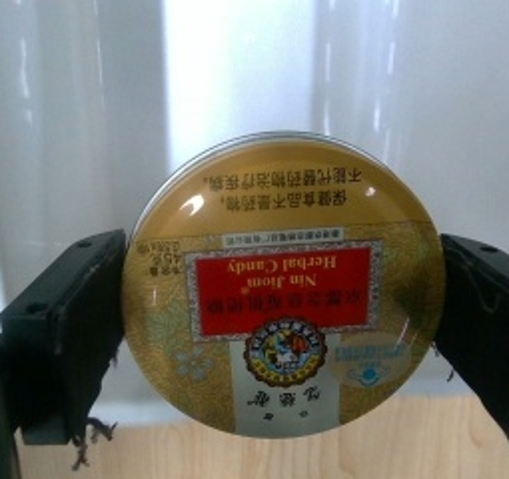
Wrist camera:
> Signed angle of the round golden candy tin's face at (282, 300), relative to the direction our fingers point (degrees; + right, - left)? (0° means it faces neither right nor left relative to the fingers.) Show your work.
Normal (right, down, forward): (0.08, 0.27, -0.96)
Fingers: (-0.05, -0.30, 0.95)
Result: 2
